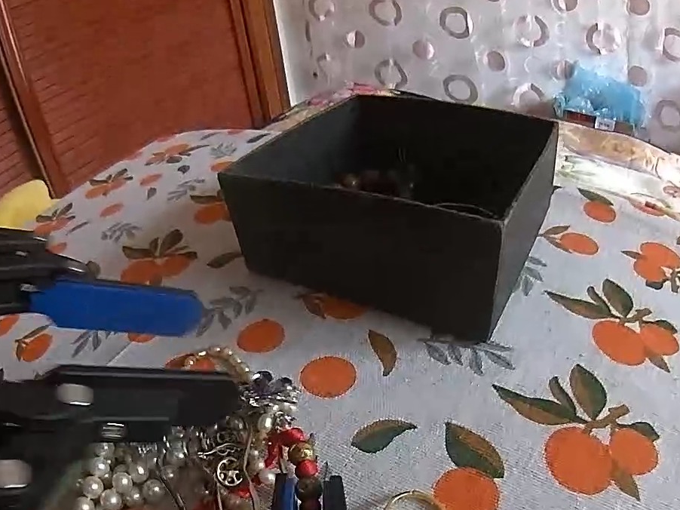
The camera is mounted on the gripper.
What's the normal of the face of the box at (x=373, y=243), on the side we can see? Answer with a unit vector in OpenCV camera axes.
[-0.52, 0.54, -0.67]

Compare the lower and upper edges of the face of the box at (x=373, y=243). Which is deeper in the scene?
The lower edge.

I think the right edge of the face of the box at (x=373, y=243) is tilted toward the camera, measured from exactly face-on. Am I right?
Yes.

